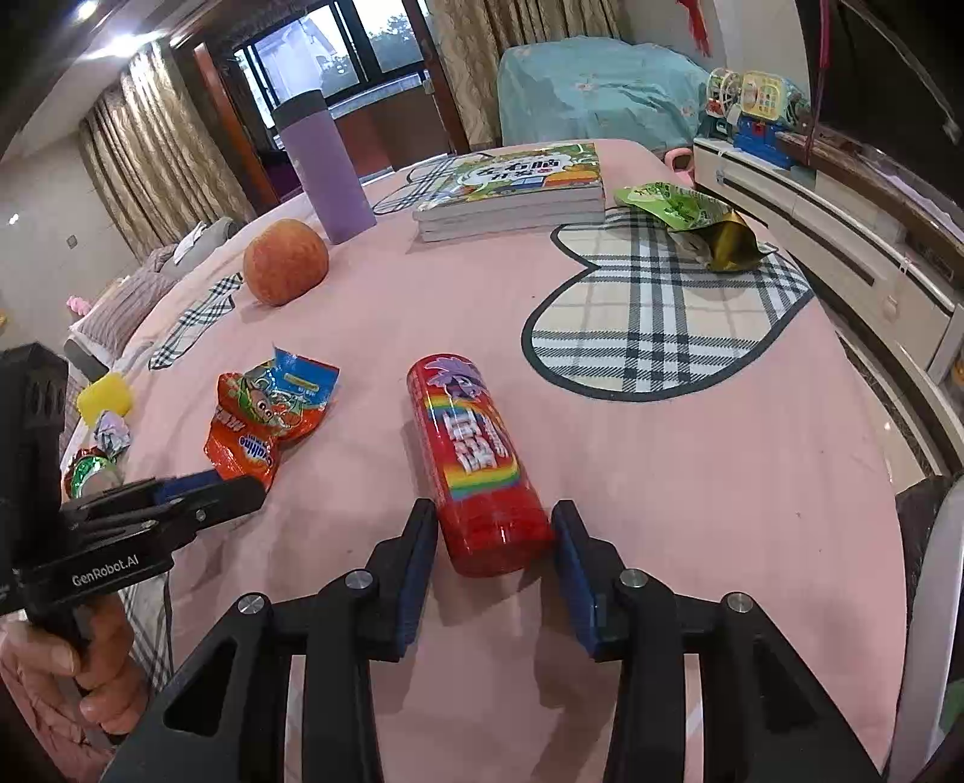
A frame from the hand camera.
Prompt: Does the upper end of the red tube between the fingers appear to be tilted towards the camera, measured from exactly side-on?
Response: no

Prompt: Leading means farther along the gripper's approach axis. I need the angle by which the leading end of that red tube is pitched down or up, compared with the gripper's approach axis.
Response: up by 33°

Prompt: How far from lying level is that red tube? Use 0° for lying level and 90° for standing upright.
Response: 0°

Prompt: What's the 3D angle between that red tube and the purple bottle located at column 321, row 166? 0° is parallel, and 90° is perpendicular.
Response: 87°

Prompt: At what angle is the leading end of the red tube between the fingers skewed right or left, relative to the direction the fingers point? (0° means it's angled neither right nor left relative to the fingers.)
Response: left by 20°

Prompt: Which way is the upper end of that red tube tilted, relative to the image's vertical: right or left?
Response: left

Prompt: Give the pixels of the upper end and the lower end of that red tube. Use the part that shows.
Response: column 437, row 353 and column 511, row 572

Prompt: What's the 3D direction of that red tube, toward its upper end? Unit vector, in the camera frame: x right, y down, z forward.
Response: [-0.28, -0.67, 0.69]

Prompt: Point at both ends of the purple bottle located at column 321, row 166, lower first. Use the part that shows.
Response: column 357, row 234 and column 287, row 100

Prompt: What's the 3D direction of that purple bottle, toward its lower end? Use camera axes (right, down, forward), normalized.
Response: [0.31, 0.66, 0.69]

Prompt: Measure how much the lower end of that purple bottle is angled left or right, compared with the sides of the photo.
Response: right by 27°

